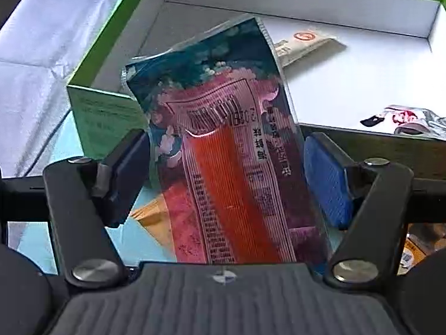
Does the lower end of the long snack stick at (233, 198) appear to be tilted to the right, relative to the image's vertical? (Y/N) Y
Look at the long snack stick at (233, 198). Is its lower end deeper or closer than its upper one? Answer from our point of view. deeper
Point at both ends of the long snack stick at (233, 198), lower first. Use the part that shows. (259, 269) and (207, 125)
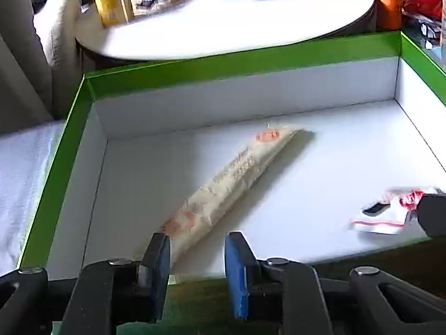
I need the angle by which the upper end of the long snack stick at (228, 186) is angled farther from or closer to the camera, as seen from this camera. 36 degrees farther
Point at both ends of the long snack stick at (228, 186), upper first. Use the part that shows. (292, 118) and (161, 253)
